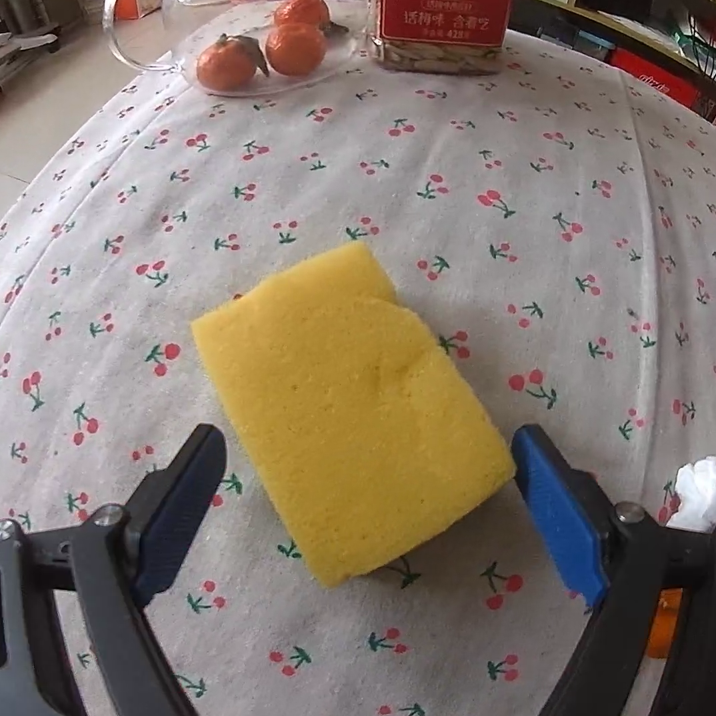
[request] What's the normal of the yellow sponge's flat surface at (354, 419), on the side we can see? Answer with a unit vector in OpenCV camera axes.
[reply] x=0.03, y=-0.35, z=-0.94
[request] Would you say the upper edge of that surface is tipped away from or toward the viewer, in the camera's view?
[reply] Away from the viewer
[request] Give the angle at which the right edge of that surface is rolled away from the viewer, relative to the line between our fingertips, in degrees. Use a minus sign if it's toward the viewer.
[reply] 2
